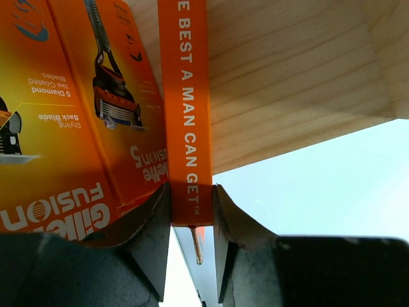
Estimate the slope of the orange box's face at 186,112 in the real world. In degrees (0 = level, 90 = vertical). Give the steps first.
Normal (right, down, forward): (-0.04, 0.14, -0.99)
Up: (0.88, -0.29, -0.38)
Result: 73°.

